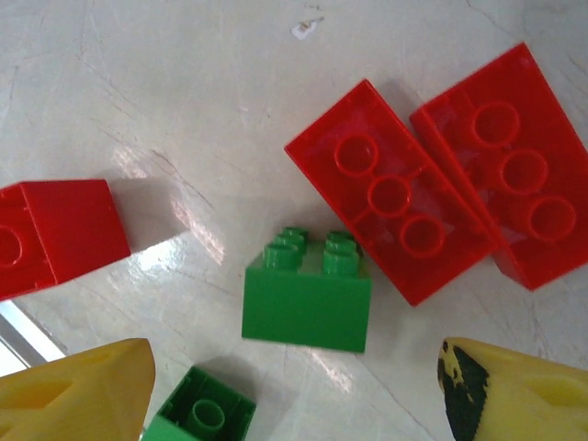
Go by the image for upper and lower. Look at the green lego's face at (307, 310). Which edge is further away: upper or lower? lower
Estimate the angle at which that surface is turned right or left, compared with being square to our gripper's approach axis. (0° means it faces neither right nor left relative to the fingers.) 7 deg left
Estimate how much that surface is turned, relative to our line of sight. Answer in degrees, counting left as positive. 5
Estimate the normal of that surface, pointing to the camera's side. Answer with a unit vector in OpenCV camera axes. x=-0.12, y=0.11, z=-0.99
